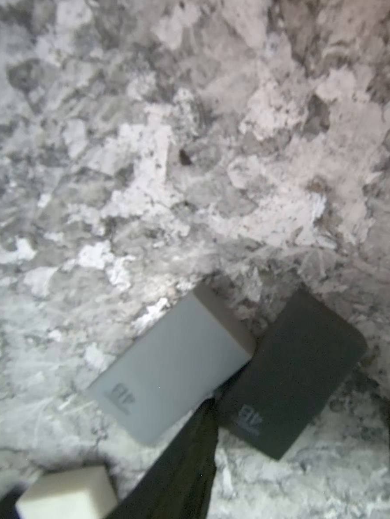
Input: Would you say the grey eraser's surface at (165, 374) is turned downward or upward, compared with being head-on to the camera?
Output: down
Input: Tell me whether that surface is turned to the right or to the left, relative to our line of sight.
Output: left
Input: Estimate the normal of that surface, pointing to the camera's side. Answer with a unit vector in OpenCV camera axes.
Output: x=-0.33, y=0.25, z=-0.91
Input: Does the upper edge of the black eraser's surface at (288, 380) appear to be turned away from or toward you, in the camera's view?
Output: toward
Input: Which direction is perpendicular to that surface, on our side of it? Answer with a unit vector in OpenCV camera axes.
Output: x=-0.35, y=0.22, z=-0.91
